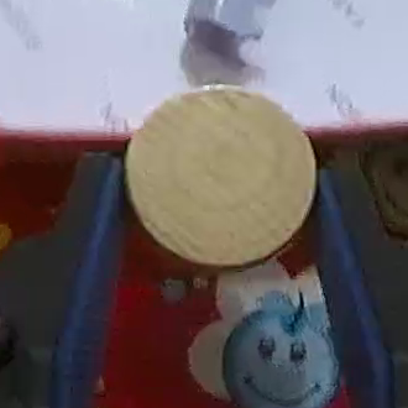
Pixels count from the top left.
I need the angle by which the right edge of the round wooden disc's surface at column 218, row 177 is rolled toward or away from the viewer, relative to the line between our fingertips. Toward the viewer by 2°.
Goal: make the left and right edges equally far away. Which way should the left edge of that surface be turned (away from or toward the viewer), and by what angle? 0°.
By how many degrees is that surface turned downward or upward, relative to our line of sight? Upward by 11°.
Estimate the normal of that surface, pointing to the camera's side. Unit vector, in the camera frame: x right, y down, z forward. (-0.03, -0.16, -0.99)
